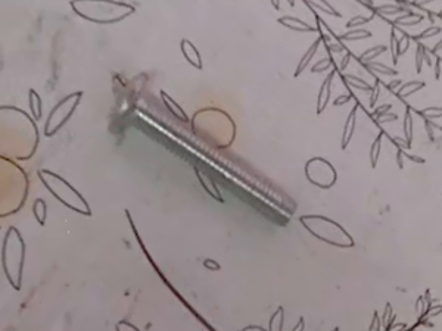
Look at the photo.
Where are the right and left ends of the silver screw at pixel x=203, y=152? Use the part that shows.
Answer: x=293, y=215 and x=107, y=86
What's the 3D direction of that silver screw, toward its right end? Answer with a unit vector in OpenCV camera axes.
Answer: x=0.84, y=0.54, z=0.02
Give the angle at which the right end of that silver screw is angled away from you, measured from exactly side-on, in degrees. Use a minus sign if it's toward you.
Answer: 0
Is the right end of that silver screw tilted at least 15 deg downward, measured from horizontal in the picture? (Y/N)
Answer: Y
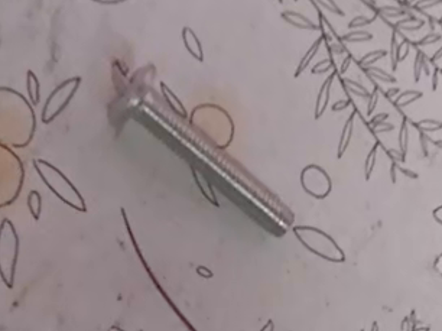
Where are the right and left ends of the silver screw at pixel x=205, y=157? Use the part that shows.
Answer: x=290, y=230 and x=117, y=80
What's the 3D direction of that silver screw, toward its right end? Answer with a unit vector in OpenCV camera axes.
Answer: x=0.77, y=0.62, z=0.18
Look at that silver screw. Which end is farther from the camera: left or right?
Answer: the right end
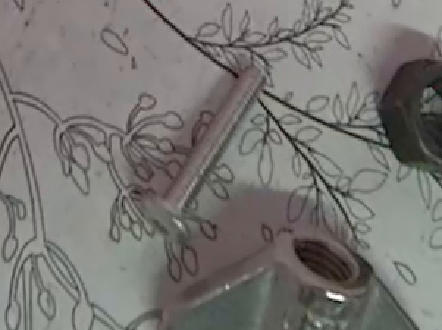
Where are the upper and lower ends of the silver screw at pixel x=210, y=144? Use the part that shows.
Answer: x=258, y=64 and x=159, y=229
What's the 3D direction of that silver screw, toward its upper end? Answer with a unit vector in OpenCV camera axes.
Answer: x=0.54, y=-0.77, z=0.33
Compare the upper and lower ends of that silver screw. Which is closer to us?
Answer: the lower end
